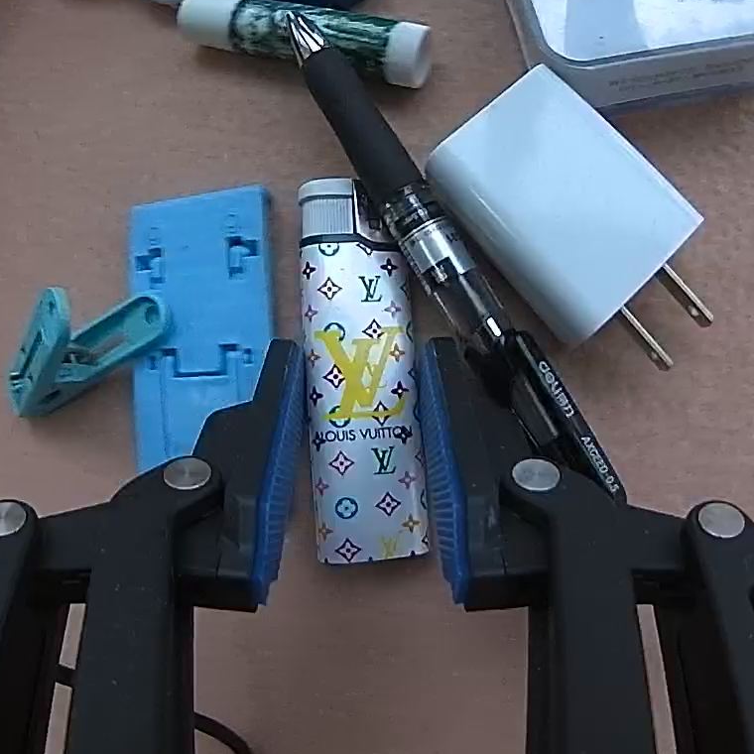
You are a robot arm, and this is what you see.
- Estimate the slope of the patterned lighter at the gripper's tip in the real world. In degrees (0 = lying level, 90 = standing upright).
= 3°.
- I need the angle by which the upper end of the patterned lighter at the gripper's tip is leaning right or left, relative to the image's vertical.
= 5° left.
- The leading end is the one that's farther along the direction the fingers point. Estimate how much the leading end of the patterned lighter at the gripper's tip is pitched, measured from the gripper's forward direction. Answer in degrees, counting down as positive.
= -57
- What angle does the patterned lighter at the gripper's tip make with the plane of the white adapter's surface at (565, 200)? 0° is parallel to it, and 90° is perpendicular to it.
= 4°.
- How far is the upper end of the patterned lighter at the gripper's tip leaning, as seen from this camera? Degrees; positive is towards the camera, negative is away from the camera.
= -3
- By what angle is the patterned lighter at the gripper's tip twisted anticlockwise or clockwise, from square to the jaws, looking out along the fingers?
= 6° anticlockwise.
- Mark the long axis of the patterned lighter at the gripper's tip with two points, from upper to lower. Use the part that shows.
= (343, 177) and (376, 561)
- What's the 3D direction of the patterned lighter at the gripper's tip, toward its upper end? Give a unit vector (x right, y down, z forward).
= [-0.09, -1.00, 0.03]
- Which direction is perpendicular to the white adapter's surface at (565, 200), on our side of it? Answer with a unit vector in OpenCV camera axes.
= [-0.19, -0.08, -0.98]
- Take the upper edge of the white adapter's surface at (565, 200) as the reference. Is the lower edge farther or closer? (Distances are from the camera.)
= Closer.
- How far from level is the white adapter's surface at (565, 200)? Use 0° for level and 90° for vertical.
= 1°.
